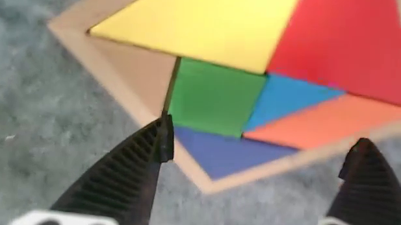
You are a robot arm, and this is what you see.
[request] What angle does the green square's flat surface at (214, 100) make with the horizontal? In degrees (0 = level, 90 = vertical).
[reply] 2°
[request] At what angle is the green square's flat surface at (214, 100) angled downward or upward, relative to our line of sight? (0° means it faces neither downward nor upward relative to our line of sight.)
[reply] downward by 39°
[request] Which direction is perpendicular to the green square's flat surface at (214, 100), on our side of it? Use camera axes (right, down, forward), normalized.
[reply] [-0.01, 0.67, -0.74]
